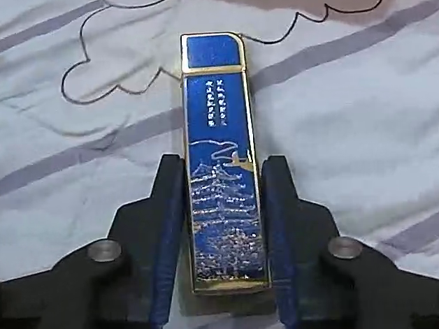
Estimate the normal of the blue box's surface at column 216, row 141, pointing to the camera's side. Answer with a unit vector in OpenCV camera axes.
[-0.02, -0.44, -0.90]
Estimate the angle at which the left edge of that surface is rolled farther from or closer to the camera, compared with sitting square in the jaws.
1 degree farther from the camera
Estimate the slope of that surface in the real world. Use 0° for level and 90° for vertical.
10 degrees
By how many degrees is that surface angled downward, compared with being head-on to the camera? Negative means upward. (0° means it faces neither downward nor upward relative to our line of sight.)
-29
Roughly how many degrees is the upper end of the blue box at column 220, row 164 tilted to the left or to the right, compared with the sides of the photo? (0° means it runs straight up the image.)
3 degrees to the left
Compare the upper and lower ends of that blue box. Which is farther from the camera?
the upper end
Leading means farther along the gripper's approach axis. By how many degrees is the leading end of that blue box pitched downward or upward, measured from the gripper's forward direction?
36 degrees upward
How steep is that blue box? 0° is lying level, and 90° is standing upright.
7 degrees
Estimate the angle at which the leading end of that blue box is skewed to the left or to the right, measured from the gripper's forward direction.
4 degrees to the left
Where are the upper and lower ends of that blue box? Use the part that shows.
column 213, row 33 and column 228, row 294
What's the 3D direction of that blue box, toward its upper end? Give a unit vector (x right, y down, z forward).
[-0.05, -0.90, 0.43]
